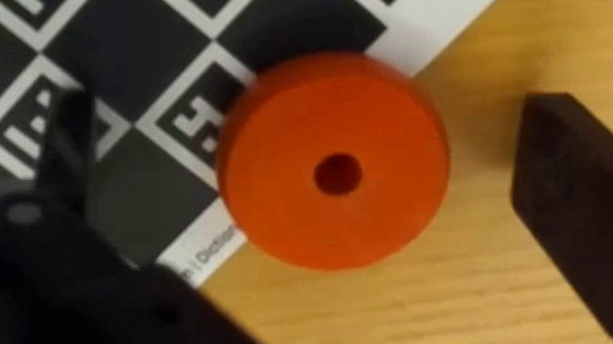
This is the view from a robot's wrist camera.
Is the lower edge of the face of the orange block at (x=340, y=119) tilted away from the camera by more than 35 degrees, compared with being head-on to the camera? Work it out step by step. Normal (right, down, forward): [0.16, 0.45, -0.88]
Result: no
